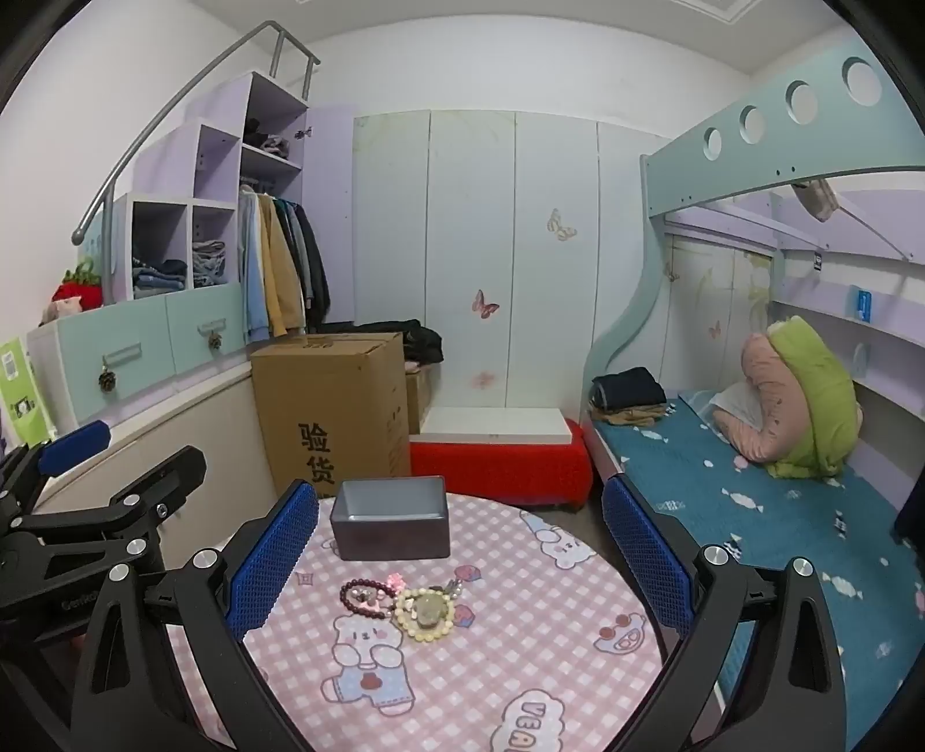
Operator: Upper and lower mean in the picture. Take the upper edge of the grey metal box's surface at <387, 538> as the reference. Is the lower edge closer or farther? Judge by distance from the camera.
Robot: Farther
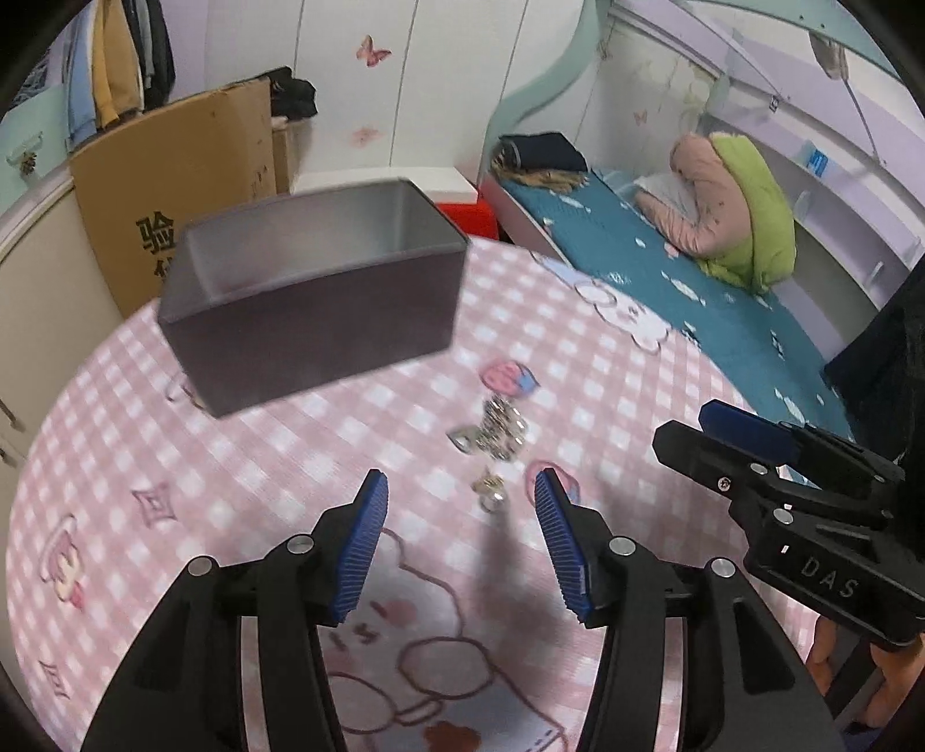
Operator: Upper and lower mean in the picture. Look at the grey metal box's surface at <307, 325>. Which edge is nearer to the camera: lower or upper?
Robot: Upper
